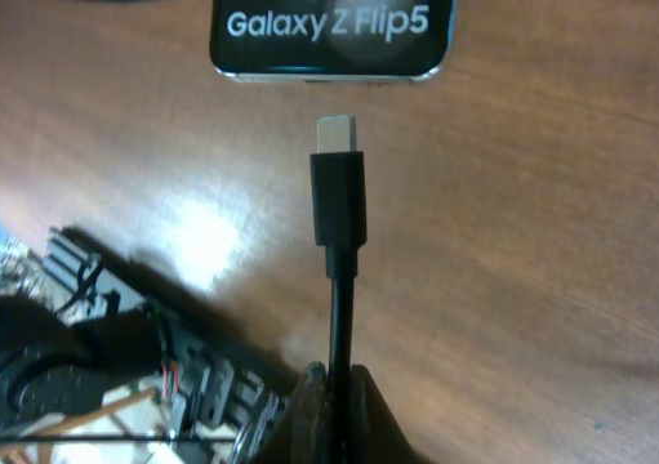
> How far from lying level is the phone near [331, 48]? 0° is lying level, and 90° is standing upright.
10°
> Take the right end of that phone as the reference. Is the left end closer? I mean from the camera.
No
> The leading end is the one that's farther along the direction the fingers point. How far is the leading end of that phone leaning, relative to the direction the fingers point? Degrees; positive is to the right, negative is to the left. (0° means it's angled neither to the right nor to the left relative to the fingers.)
-71
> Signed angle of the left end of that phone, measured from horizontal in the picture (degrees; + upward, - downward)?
0
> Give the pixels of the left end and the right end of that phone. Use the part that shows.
[208, 47] and [451, 49]
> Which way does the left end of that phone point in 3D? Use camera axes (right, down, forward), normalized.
(-0.93, -0.14, 0.33)
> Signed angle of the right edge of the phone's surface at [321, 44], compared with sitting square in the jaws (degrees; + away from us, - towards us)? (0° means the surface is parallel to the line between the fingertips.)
-18
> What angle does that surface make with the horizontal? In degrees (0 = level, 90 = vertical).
11°
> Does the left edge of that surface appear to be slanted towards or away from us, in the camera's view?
Away
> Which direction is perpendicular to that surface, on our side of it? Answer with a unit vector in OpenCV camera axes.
(-0.34, 0.07, -0.94)
